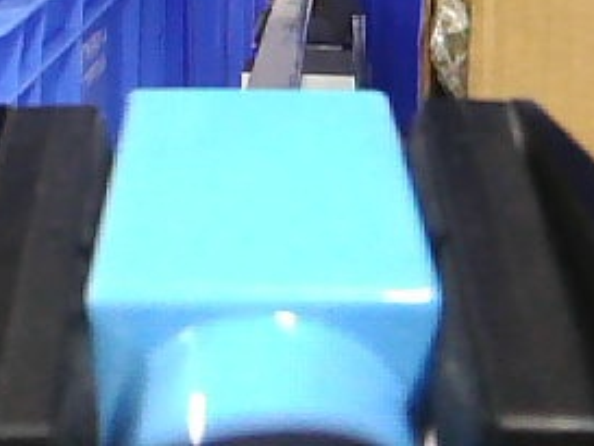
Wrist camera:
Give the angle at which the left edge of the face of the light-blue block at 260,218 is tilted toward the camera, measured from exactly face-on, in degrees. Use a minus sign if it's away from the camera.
4
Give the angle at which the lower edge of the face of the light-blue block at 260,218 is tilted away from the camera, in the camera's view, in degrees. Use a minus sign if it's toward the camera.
-53
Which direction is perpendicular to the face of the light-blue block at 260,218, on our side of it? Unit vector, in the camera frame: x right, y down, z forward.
[0.05, -0.80, -0.60]
